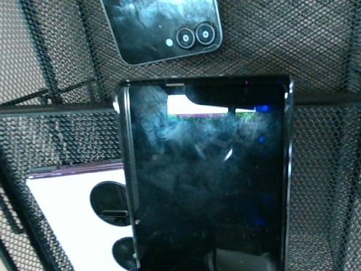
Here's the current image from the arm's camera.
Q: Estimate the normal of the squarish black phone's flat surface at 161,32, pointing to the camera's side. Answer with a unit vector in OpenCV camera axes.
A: x=-0.25, y=0.34, z=-0.91
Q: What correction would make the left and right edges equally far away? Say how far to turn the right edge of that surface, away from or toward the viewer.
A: turn it away from the viewer by 18°
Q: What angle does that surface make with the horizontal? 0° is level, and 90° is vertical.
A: 2°
